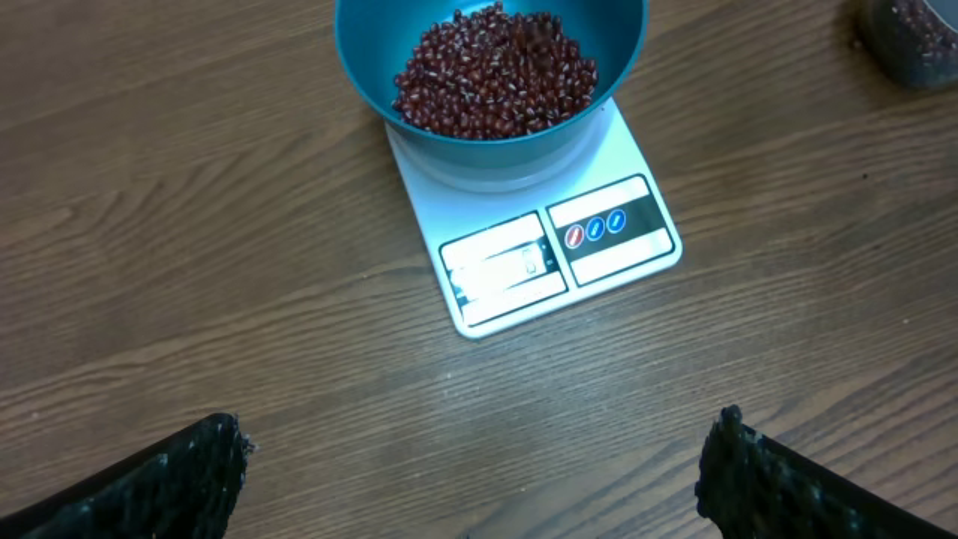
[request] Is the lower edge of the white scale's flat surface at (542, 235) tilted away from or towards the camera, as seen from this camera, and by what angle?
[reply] Towards the camera by 14 degrees
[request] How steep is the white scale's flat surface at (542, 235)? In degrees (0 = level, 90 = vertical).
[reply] 7 degrees
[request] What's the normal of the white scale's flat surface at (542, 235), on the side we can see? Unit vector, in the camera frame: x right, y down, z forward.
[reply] x=-0.02, y=-0.18, z=-0.98
